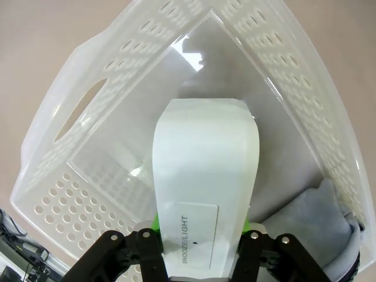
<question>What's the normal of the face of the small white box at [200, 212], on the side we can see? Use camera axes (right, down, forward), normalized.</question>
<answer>x=-0.11, y=0.42, z=-0.90</answer>
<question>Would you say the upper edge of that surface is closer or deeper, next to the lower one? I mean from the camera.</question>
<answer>Closer</answer>
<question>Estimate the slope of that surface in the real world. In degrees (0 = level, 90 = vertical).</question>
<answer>2°</answer>
